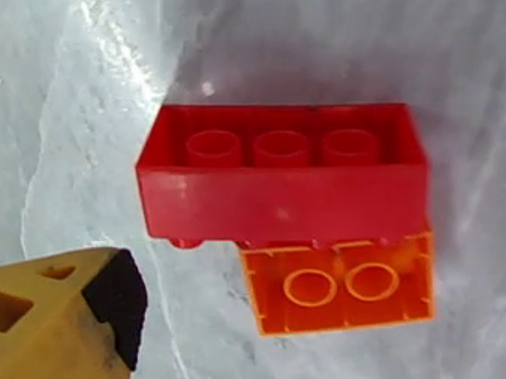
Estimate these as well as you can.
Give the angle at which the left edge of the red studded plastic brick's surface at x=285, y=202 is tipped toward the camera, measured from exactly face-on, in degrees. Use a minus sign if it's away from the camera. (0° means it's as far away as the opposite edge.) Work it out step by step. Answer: Normal (right, down, forward): x=-0.05, y=0.54, z=-0.84
Result: 0
